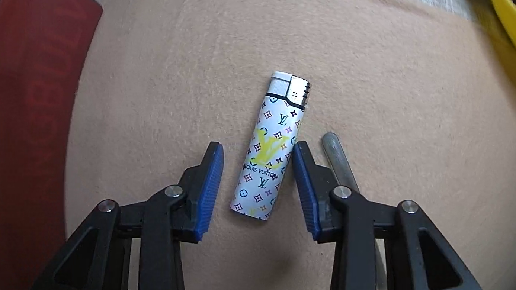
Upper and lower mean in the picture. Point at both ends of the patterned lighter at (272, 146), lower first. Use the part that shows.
(248, 216) and (293, 74)
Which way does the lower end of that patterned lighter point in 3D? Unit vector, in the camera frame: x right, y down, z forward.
(-0.30, 0.95, 0.06)
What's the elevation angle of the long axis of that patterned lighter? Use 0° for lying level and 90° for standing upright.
1°
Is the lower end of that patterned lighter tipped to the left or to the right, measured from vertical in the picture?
To the left
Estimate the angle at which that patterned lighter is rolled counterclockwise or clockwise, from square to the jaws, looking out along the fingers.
19° clockwise
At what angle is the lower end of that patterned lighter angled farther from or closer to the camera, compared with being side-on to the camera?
3° farther from the camera
